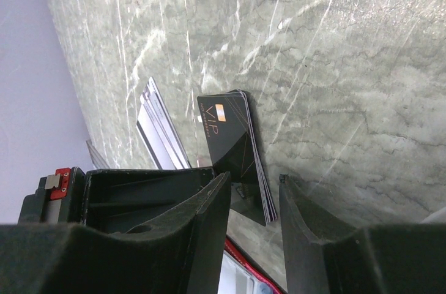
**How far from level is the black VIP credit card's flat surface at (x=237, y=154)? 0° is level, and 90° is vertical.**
1°

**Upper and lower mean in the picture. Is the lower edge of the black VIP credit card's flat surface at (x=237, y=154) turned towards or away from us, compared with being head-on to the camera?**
away from us

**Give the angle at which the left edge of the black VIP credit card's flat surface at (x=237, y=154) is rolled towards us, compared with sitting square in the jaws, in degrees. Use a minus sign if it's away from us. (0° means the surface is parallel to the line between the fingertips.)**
-44

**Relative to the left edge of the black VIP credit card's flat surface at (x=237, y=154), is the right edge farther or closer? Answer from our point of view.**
closer

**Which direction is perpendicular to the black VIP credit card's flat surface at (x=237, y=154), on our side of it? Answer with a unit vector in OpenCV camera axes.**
[-0.79, 0.33, -0.52]

